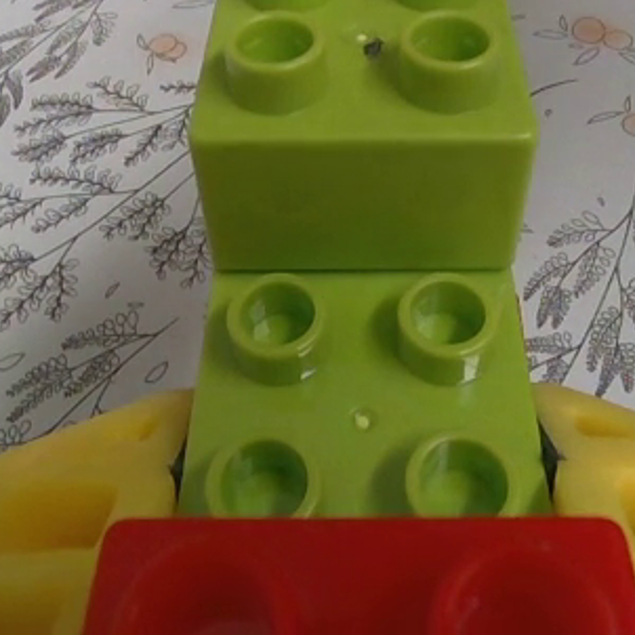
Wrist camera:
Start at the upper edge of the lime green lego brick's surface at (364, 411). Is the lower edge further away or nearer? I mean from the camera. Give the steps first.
Normal (right, down, forward): x=-0.04, y=-0.54, z=-0.84
Result: Nearer

